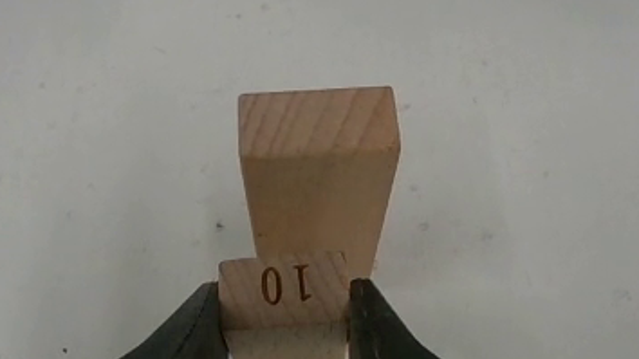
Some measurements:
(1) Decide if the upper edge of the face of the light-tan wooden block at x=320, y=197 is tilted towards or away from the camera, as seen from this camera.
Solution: Towards.
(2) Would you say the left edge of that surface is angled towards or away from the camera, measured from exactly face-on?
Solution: Towards.
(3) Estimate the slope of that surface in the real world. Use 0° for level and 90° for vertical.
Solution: 88°.
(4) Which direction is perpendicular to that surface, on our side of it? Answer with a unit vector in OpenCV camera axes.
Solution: [0.09, 0.87, -0.48]
